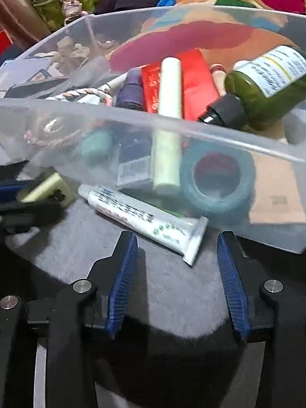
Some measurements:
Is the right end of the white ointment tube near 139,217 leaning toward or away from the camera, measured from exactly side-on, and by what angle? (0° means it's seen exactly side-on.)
29° toward

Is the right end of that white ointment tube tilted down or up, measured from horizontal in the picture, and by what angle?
26° down

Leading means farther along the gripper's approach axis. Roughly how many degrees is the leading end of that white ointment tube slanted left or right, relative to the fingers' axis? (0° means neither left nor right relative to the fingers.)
62° left

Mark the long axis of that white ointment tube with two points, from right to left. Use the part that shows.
201,245 and 79,186

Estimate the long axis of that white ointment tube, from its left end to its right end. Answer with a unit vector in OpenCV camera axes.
(0.83, 0.36, -0.42)

